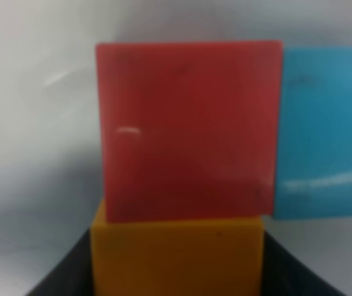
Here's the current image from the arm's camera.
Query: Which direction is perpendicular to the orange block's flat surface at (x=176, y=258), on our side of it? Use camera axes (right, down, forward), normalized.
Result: x=0.09, y=0.17, z=-0.98
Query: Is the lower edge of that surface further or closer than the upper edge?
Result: Further.
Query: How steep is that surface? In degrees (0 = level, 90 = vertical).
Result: 1 degree.
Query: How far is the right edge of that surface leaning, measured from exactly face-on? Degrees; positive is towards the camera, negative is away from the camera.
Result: -6
